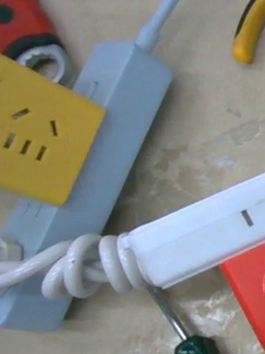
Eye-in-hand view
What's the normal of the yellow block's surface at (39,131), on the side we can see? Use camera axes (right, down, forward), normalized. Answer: [0.48, 0.08, -0.87]
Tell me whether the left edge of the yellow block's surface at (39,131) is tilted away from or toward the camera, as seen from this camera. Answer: Toward
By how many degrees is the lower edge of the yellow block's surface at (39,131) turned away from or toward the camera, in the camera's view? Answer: 2 deg away
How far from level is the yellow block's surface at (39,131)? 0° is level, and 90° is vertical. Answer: 65 deg
